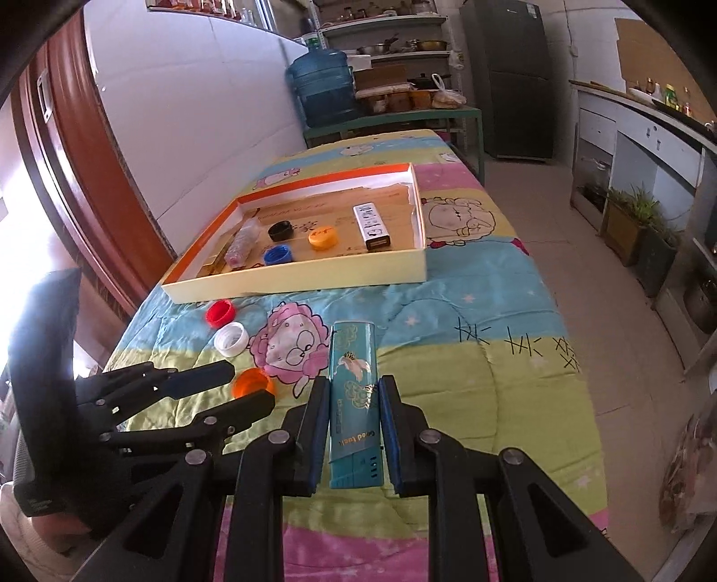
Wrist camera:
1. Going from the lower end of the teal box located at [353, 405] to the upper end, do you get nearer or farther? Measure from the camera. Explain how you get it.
Ends: upper [348, 321]; lower [358, 488]
Axis, lower to upper (right, down, forward): [-0.06, -0.75, 0.66]
Result: farther
